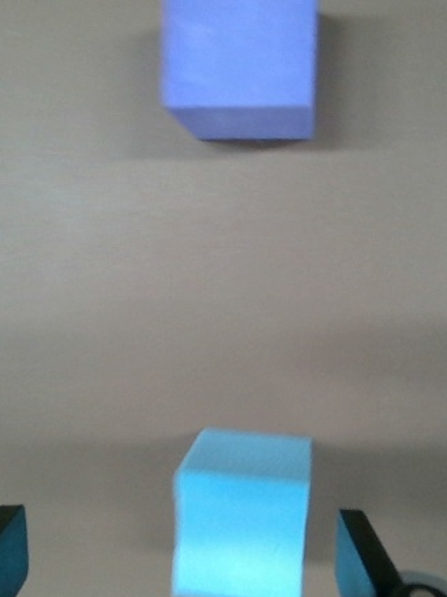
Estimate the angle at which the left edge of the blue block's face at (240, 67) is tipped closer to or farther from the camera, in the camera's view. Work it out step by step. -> Normal (right, down, forward): x=-0.17, y=0.13, z=-0.98
Result: farther by 8°
